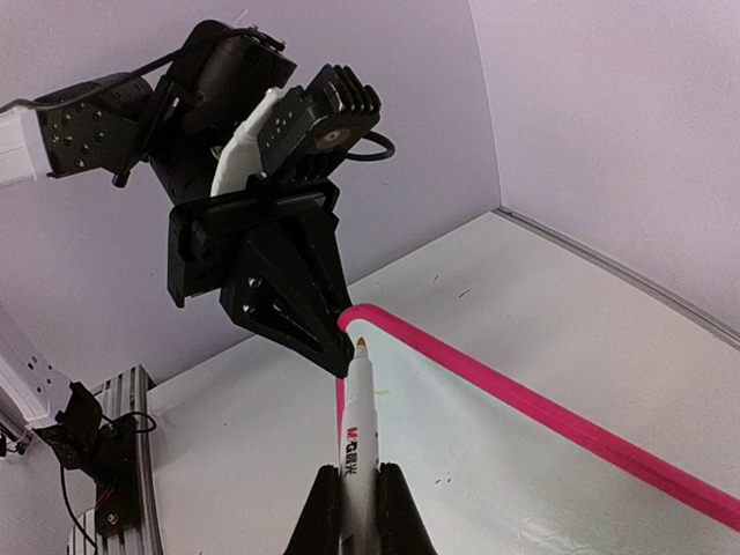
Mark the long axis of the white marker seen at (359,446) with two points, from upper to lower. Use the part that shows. (361,338) and (358,554)
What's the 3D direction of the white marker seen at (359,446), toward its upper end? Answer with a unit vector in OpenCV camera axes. [-0.01, -0.41, 0.91]
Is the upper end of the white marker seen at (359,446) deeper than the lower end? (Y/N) Y
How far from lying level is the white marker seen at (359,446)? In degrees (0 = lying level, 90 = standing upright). 11°.
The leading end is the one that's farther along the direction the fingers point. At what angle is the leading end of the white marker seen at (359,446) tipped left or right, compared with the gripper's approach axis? 1° right.
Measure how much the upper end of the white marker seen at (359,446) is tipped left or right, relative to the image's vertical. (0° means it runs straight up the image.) 1° right.
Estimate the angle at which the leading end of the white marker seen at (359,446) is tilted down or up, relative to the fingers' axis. 2° down.
